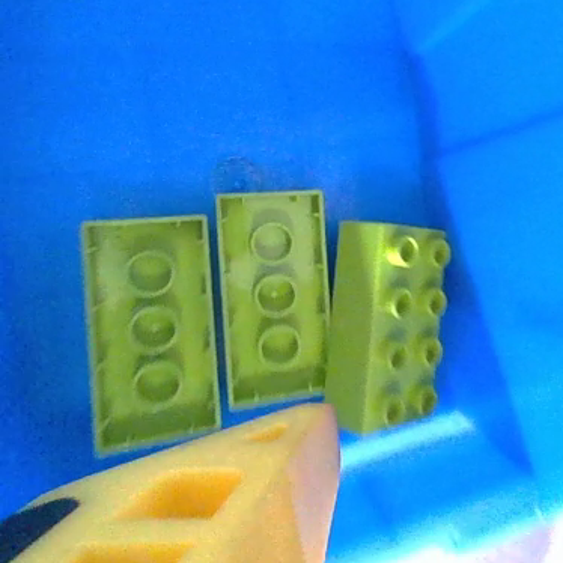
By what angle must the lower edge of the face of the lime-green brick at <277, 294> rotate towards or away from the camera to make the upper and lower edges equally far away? turn it towards the camera by 3 degrees
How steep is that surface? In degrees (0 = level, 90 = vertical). 3 degrees
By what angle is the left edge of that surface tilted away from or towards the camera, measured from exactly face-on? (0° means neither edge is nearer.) towards by 5 degrees
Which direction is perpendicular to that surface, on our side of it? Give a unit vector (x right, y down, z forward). x=0.09, y=0.04, z=-0.99
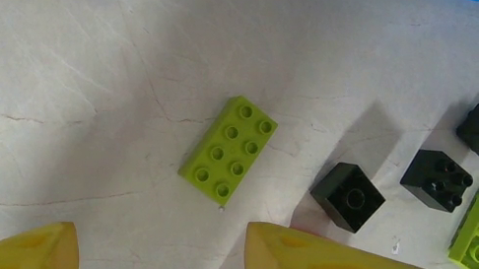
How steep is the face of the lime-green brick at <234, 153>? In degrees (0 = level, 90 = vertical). 1 degree
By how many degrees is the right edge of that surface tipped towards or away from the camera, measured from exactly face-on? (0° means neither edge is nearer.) away by 20 degrees
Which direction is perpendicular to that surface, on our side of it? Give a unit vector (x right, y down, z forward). x=0.35, y=0.01, z=-0.94
